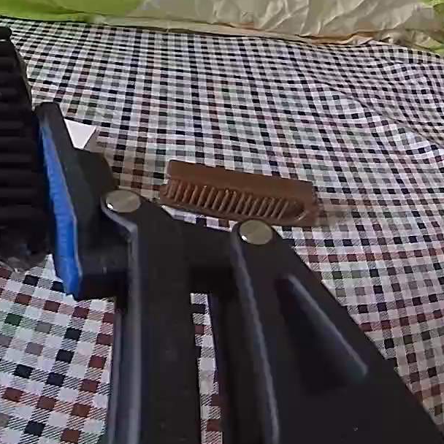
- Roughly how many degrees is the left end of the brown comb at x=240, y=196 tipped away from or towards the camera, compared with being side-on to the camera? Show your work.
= Ends: left x=162, y=183; right x=319, y=205
Axis, right to left (right, down, forward): [-0.97, -0.20, -0.16]
Result: 11° towards the camera
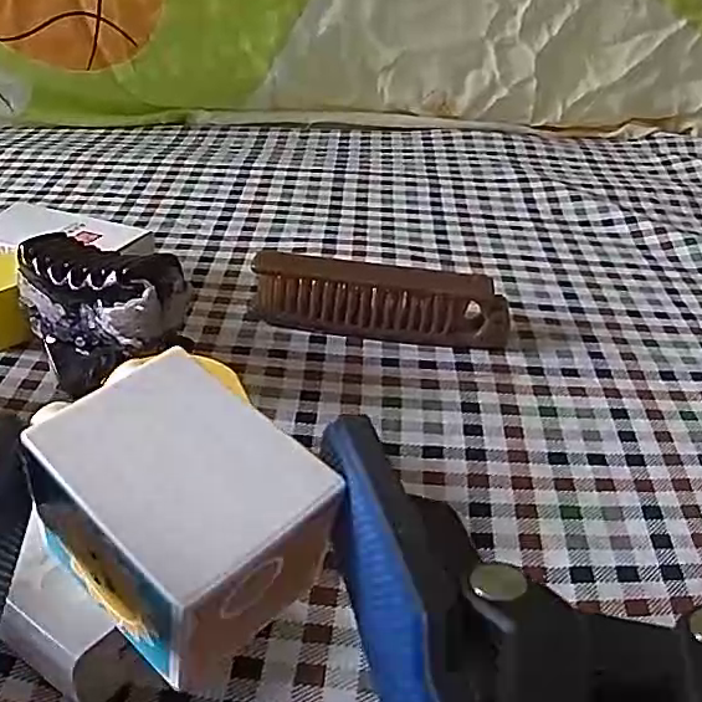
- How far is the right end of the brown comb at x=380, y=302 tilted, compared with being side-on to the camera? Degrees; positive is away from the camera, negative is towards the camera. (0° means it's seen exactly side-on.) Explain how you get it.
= Ends: right x=510, y=318; left x=250, y=286
Axis, left to right (right, down, forward): [0.99, 0.14, -0.06]
Result: -2
